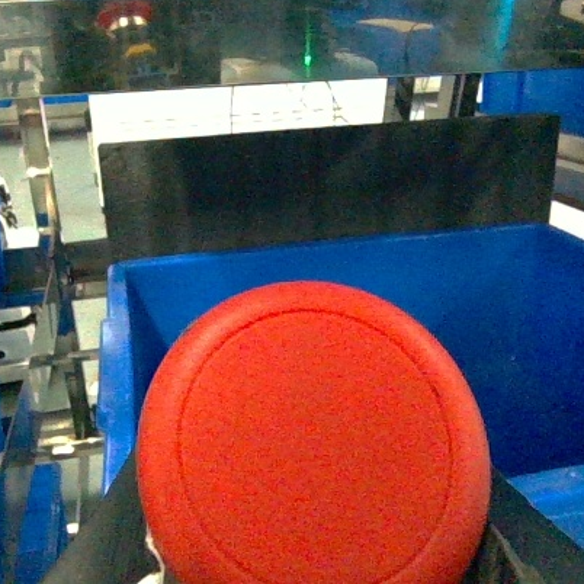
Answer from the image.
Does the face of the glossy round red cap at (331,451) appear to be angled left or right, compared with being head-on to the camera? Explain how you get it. Normal (right, down, forward): [0.15, -0.17, -0.97]
Result: Right.
